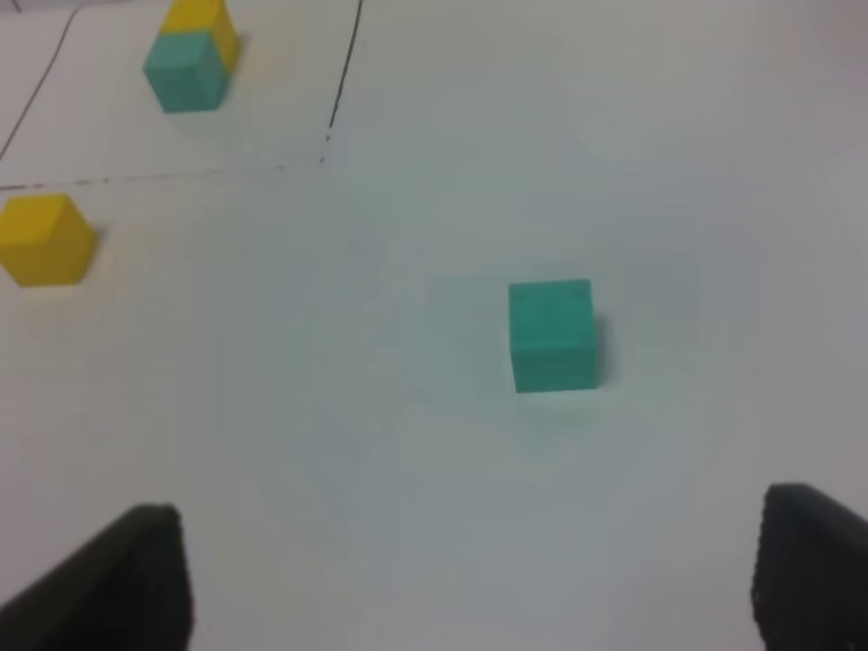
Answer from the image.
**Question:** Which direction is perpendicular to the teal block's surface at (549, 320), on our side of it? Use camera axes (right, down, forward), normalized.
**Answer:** (-0.15, -0.59, -0.79)

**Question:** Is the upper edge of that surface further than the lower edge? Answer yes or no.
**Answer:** yes

